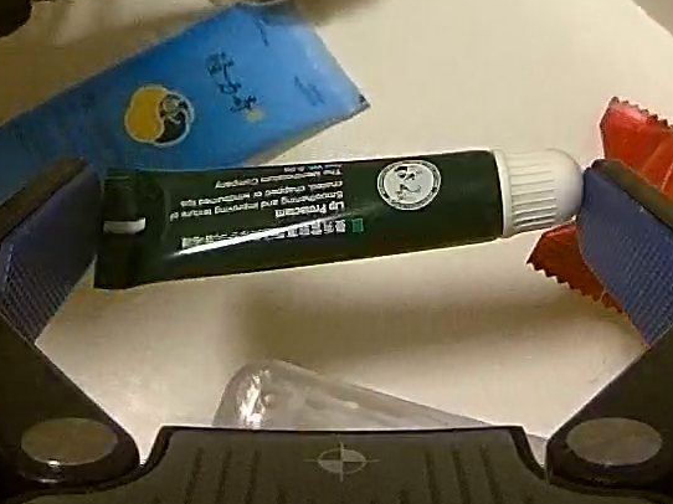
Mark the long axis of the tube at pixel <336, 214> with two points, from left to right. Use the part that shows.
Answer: <89, 237> and <581, 178>
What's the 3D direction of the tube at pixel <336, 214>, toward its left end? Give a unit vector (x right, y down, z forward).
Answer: x=-0.99, y=0.12, z=0.03
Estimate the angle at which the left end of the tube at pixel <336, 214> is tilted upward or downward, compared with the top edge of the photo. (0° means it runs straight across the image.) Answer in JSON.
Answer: {"direction": "down", "degrees": 7}
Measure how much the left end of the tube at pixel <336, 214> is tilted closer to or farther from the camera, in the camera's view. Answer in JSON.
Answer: {"direction": "farther", "degrees": 1}
